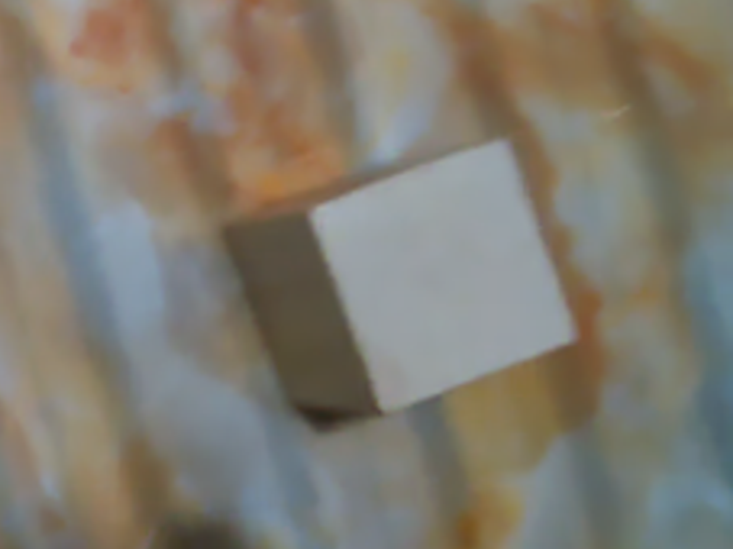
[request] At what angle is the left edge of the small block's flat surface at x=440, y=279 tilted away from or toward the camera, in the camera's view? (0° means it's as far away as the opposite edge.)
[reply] 29° toward
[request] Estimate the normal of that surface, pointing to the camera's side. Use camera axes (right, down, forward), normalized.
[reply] [0.44, -0.02, -0.90]
